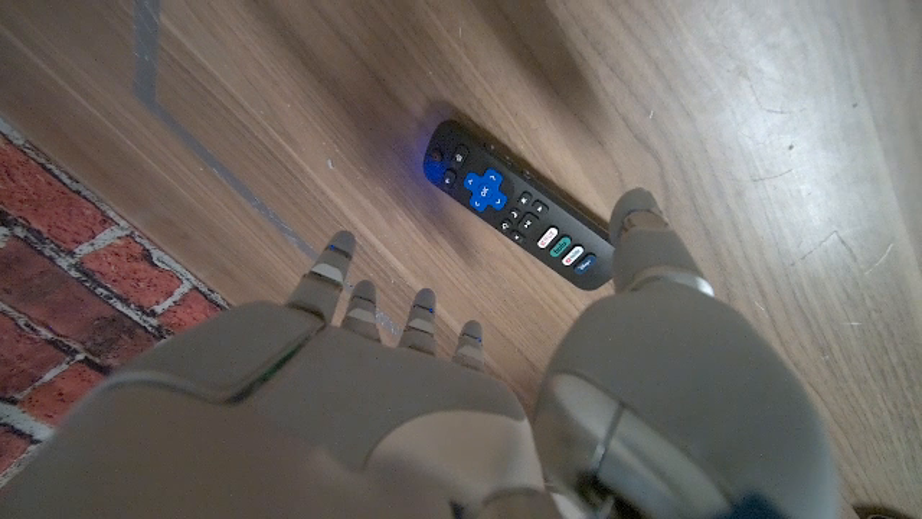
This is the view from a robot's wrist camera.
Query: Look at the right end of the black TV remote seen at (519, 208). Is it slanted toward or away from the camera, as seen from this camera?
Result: away
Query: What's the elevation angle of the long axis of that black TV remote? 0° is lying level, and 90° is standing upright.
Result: 0 degrees
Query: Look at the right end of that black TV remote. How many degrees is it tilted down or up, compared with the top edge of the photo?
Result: down by 38 degrees
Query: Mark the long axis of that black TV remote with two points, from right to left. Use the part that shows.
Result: (609, 279) and (431, 137)
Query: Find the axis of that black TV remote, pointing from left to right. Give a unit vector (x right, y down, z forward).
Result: x=0.82, y=0.56, z=0.09
